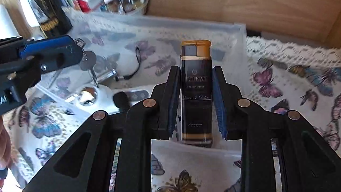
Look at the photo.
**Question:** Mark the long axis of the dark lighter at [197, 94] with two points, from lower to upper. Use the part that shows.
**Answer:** [197, 147] and [196, 40]

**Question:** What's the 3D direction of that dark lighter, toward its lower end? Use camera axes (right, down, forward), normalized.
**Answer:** (-0.01, 1.00, 0.06)

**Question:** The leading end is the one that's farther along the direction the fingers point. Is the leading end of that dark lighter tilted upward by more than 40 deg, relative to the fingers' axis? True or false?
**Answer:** true

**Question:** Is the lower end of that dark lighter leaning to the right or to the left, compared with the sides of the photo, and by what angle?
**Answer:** 1 deg to the right

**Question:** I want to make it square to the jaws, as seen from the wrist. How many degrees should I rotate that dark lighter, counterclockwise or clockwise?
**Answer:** turn it 1 deg clockwise

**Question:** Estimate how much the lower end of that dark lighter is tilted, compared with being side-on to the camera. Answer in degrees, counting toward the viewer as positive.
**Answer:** -3

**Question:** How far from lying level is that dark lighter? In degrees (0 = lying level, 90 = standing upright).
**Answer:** 30 deg

